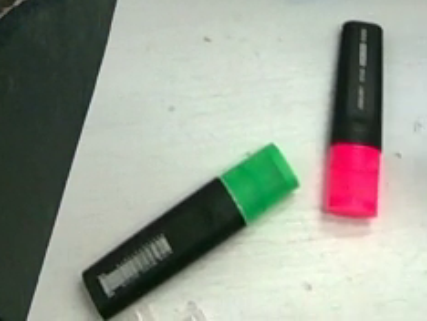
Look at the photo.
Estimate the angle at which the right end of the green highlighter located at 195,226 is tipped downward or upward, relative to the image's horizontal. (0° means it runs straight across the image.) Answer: up by 33 degrees
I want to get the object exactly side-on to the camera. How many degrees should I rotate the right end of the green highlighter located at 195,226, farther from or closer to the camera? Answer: turn it closer to the camera by 4 degrees
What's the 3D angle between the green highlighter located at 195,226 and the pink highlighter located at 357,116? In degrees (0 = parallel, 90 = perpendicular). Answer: 50 degrees
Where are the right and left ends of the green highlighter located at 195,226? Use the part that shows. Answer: 289,164 and 89,296
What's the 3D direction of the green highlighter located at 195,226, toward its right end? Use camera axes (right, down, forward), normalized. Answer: [0.86, -0.50, 0.13]
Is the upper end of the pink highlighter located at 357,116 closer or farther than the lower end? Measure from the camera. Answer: farther
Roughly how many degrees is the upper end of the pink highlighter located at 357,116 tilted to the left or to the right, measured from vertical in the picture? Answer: right by 4 degrees
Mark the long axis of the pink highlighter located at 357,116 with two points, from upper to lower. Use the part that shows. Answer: 363,21 and 350,218
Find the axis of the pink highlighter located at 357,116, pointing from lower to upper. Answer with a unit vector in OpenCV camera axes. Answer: [0.16, -0.94, 0.29]
